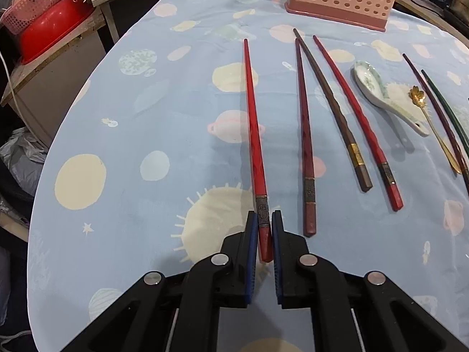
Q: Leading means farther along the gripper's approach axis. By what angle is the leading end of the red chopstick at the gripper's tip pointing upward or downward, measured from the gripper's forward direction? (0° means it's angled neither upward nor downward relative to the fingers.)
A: Upward by 41°.
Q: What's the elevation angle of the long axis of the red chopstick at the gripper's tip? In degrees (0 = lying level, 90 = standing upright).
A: 4°.
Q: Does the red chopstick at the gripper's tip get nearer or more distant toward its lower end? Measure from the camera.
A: Nearer.
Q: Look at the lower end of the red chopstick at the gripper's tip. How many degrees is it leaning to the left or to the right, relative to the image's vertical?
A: To the right by 6°.
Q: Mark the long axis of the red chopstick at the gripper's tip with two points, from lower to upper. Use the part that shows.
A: (268,262) and (245,39)
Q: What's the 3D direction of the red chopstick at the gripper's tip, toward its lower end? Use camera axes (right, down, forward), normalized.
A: x=0.03, y=0.87, z=-0.50
